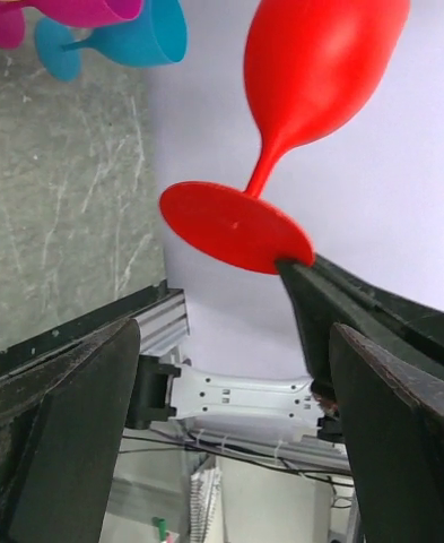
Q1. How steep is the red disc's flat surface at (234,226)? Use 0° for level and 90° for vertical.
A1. 83°

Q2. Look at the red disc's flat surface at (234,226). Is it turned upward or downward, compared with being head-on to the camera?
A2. downward

